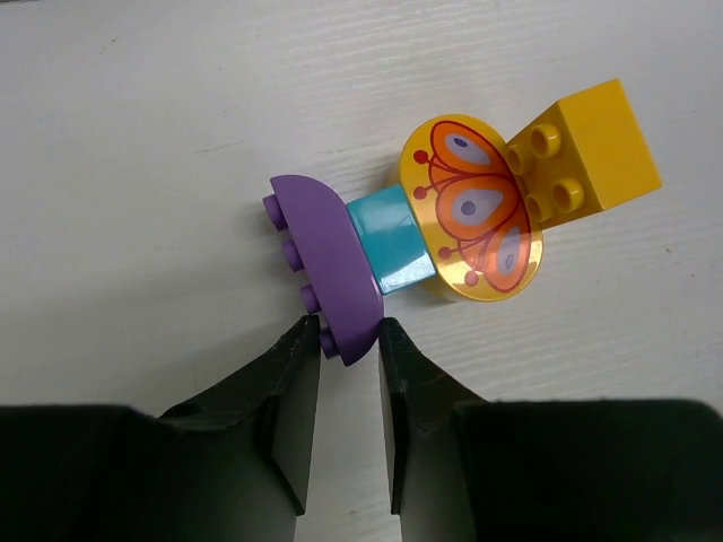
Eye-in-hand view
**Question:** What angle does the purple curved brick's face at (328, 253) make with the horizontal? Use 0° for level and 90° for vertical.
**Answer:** 6 degrees

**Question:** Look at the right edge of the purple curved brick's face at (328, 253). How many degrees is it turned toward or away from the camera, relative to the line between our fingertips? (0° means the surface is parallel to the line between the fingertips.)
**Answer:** 4 degrees away

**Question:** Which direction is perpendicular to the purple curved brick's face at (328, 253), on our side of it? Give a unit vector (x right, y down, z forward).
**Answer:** [0.06, 0.01, -1.00]

